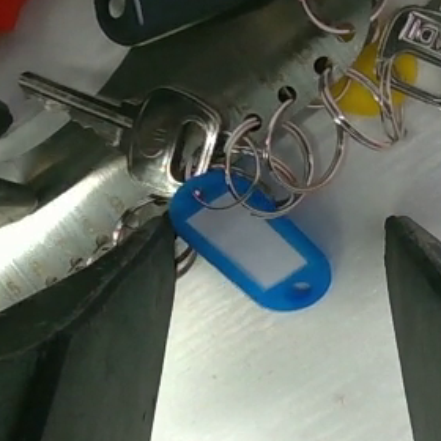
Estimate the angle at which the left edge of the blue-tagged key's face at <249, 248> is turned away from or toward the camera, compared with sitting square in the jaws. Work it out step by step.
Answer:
Normal (right, down, forward): x=-0.01, y=0.51, z=-0.86
Line between the fingertips: x=0.99, y=0.00, z=-0.10
Result: 5° toward
